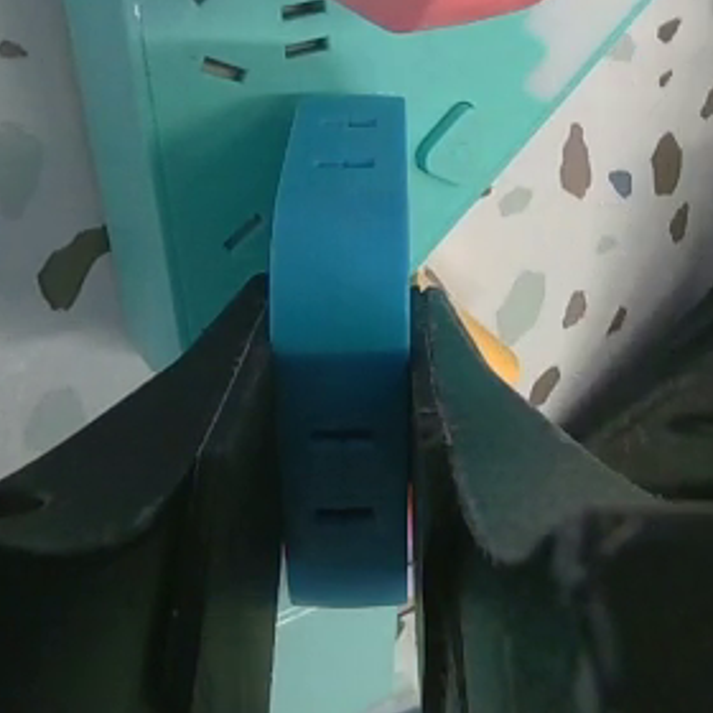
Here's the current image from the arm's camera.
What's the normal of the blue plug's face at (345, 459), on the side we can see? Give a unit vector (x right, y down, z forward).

x=0.01, y=0.46, z=-0.89

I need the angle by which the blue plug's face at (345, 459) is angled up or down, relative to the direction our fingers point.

Up by 33 degrees.

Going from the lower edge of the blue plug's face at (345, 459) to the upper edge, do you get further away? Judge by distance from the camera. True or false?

False.

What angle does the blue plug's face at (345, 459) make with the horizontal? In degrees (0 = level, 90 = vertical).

36 degrees.

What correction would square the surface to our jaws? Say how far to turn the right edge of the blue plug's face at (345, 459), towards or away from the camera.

Turn it towards the camera by 2 degrees.

